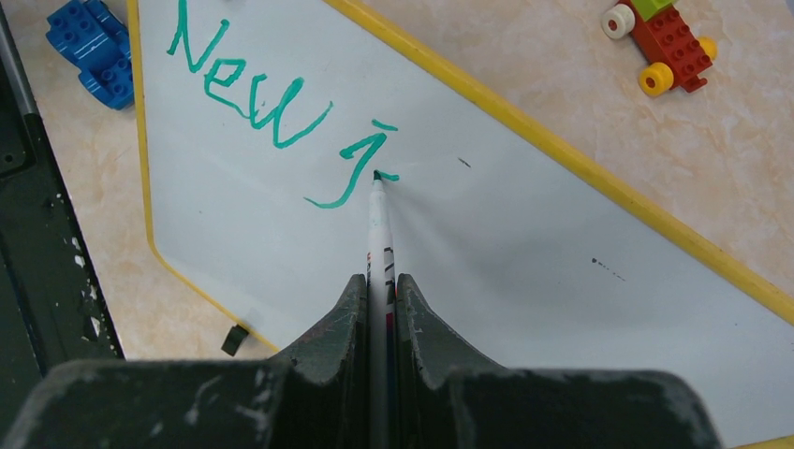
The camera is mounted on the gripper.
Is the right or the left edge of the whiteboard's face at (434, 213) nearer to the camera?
The right edge.
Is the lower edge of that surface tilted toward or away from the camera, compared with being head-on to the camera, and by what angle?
34 degrees away from the camera.
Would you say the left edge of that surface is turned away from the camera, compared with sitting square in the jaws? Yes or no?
Yes.
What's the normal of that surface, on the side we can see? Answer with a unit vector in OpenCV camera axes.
x=-0.44, y=0.54, z=-0.71
